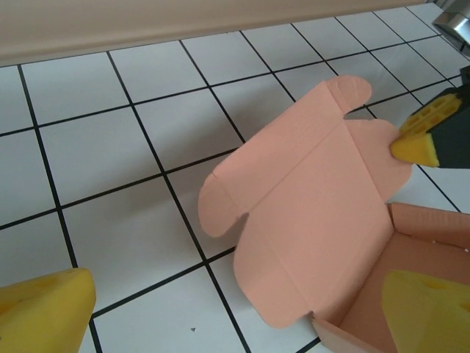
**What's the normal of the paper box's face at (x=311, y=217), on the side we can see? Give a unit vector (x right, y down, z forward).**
[0.53, -0.06, -0.85]

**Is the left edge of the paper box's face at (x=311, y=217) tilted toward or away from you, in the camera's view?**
Toward me

